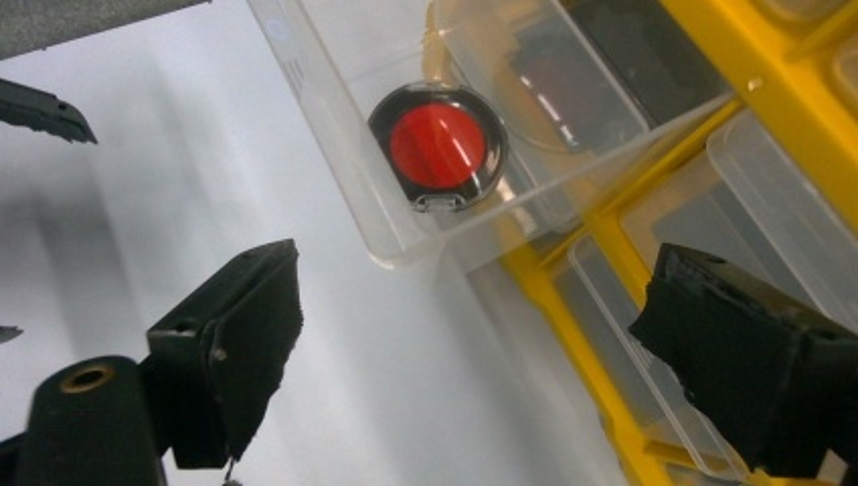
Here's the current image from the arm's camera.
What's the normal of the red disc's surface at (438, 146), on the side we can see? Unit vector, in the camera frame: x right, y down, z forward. x=0.07, y=-0.29, z=-0.95
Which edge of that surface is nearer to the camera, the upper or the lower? Lower.
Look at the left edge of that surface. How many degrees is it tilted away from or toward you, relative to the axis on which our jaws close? Toward by 4 degrees.
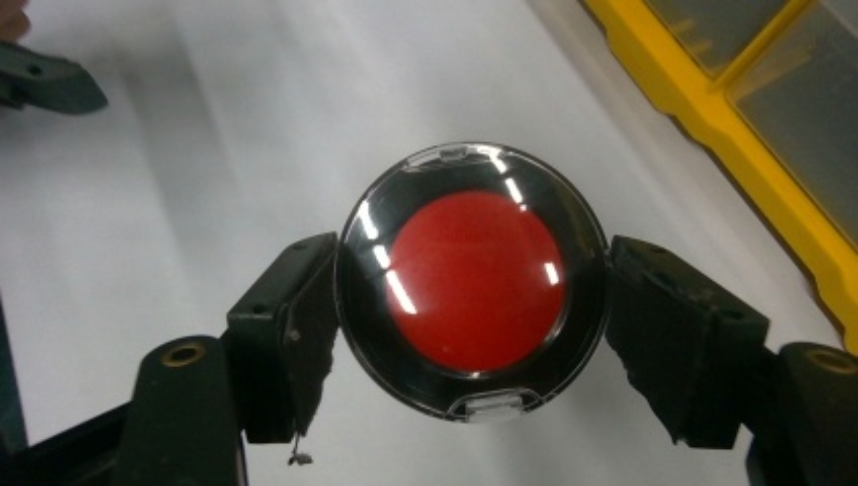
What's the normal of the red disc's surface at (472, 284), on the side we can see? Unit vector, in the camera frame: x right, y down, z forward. x=-0.01, y=-0.06, z=-1.00
